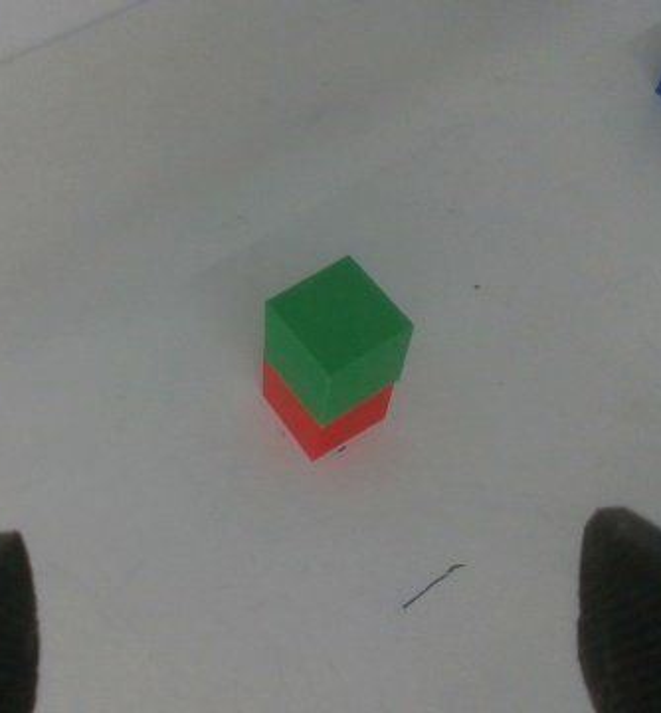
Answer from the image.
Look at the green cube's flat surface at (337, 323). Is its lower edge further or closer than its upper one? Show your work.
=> Normal (right, down, forward): x=0.03, y=-0.47, z=-0.88
Result: Closer
